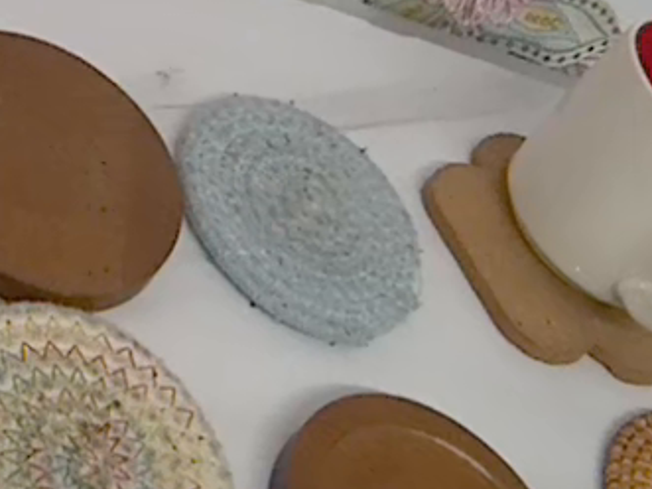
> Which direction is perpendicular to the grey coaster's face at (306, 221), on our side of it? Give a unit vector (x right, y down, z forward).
x=0.53, y=-0.60, z=-0.60
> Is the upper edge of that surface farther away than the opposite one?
yep
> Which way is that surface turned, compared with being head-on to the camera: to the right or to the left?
right
